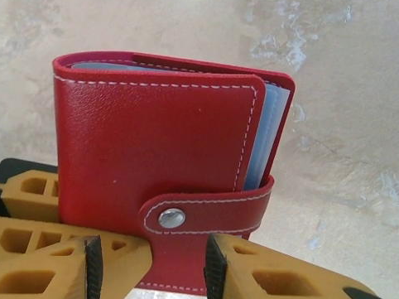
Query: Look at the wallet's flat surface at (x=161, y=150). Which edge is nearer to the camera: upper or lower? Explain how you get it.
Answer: Normal (right, down, forward): (0.07, 0.55, -0.83)
Result: upper
